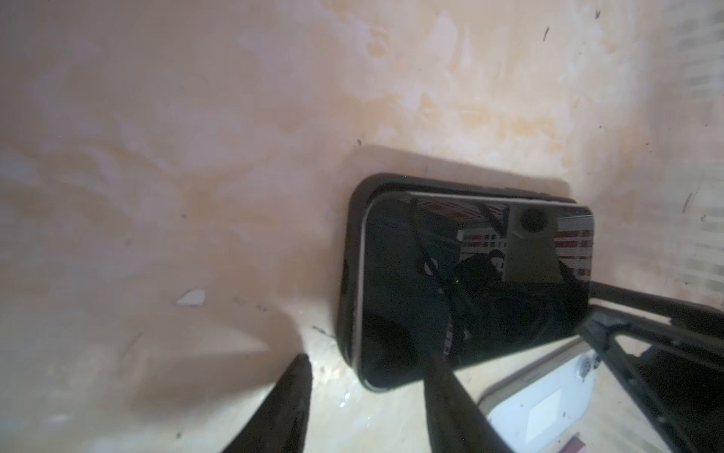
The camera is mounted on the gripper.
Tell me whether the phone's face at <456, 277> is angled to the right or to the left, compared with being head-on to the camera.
Right.
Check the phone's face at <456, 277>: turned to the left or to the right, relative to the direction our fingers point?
Right.
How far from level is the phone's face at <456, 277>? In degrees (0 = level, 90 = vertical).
5 deg.
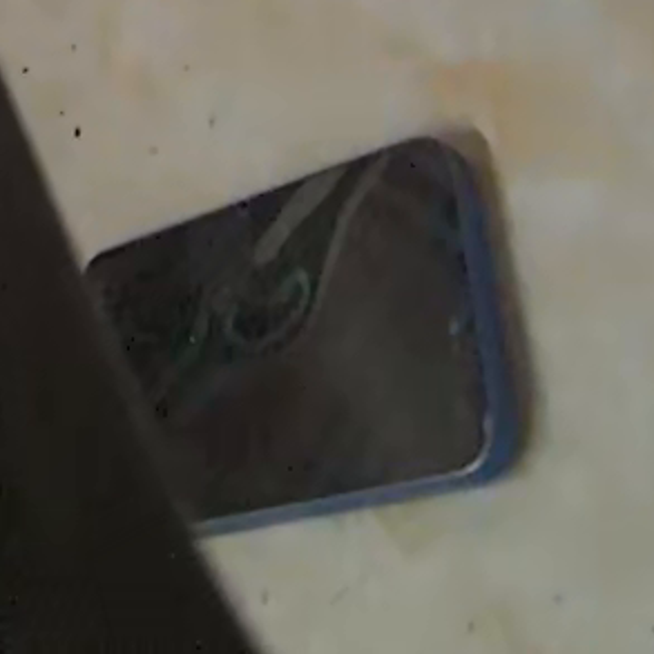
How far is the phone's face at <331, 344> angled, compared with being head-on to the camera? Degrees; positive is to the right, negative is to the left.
-43
